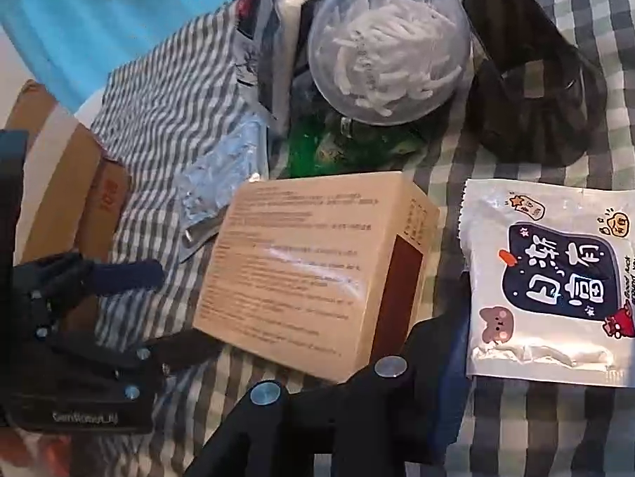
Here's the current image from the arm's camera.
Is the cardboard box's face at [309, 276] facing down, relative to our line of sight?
No
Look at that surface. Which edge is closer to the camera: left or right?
The right edge
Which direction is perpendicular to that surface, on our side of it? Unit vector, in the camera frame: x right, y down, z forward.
(-0.65, -0.35, -0.67)
